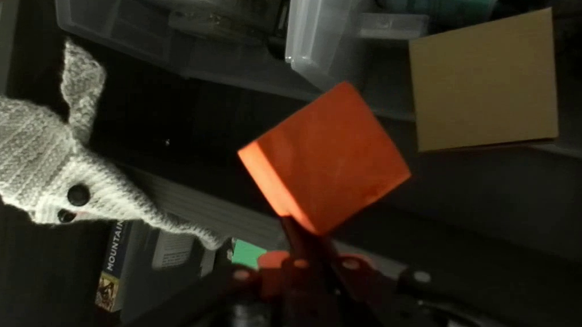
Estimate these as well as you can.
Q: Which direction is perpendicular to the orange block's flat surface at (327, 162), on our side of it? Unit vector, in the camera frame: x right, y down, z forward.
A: [0.17, -0.14, -0.98]
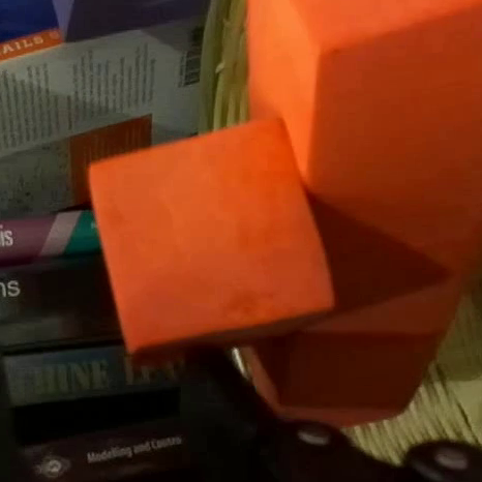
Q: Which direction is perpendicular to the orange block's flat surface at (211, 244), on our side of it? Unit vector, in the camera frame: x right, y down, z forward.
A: [0.08, -0.30, -0.95]
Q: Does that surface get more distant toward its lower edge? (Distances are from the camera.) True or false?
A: False.
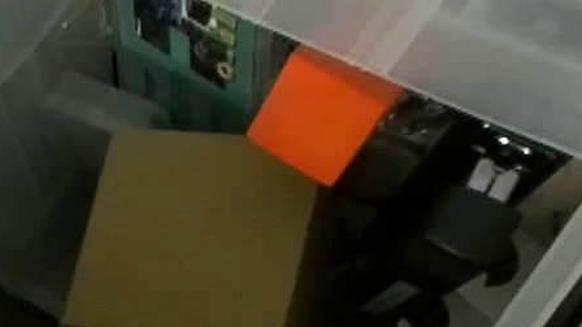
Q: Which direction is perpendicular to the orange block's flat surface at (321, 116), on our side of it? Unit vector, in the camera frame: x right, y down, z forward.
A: [-0.35, 0.35, -0.87]
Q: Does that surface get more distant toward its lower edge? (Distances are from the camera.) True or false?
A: True.
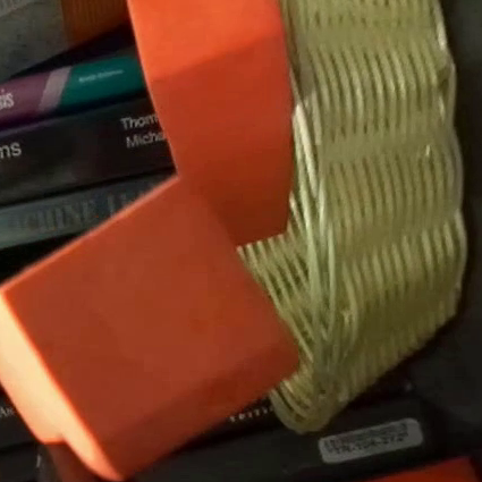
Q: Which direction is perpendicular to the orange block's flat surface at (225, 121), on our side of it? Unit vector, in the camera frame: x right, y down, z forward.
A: [0.24, 0.89, -0.39]
